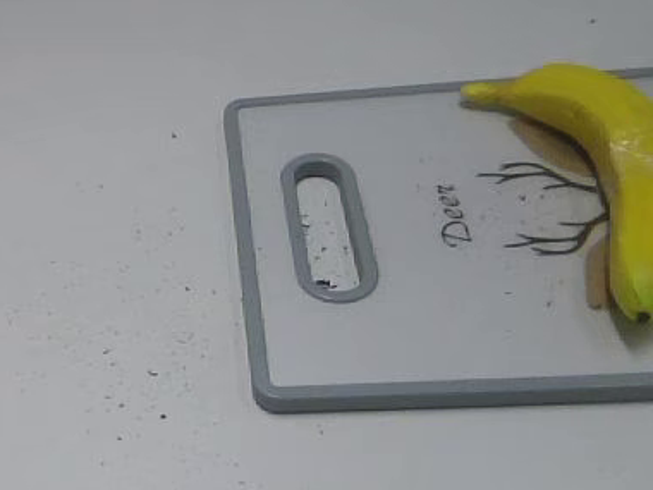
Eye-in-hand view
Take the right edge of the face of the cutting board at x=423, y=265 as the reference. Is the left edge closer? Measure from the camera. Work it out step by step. Normal (right, down, forward): (0.07, -0.70, -0.71)
Result: Yes.
